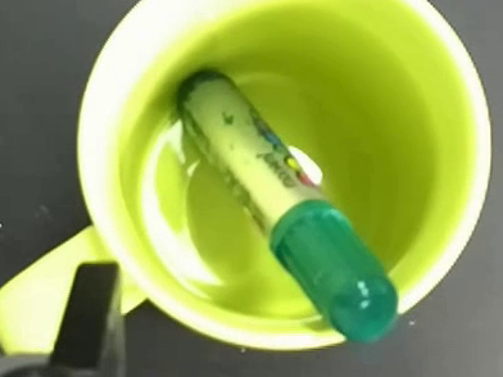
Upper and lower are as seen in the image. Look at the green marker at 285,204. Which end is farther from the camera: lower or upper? Upper
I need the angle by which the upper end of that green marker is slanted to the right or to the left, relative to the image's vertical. 36 degrees left
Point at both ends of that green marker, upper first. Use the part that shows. 192,74 and 380,336
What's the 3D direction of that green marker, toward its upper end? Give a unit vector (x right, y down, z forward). x=-0.31, y=-0.47, z=0.83
